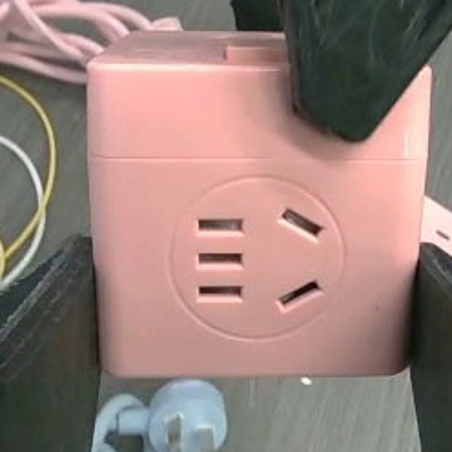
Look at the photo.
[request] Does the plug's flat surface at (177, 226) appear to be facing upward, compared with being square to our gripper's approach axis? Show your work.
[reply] Normal (right, down, forward): x=-0.03, y=0.32, z=-0.95
Fingers: x=0.03, y=-0.82, z=0.58
Result: Yes
